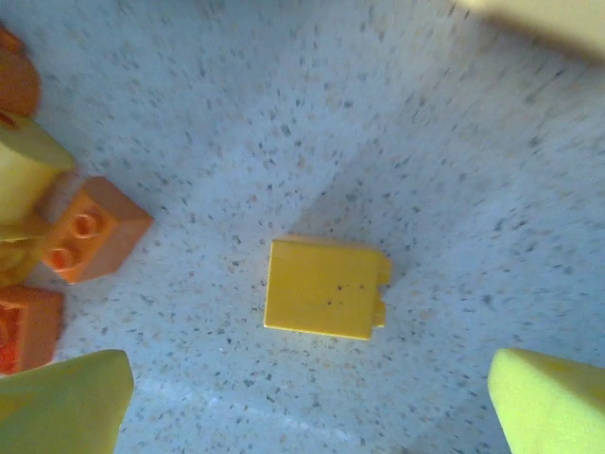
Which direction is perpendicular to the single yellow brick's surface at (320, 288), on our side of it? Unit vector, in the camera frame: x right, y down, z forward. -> (-0.10, 0.01, -0.99)
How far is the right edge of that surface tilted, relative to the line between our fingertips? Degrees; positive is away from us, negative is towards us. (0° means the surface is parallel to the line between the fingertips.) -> -5
